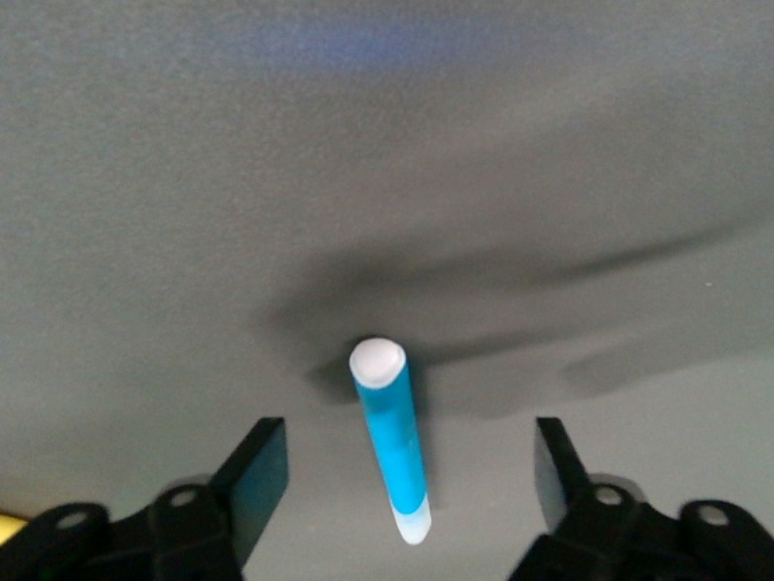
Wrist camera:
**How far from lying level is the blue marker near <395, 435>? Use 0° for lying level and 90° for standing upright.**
2°

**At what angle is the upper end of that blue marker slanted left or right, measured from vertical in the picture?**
left by 13°

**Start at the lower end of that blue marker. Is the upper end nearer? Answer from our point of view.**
yes

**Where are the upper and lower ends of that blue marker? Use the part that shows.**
<373, 338> and <419, 543>

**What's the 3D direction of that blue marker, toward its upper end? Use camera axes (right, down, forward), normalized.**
x=-0.13, y=-0.70, z=-0.70

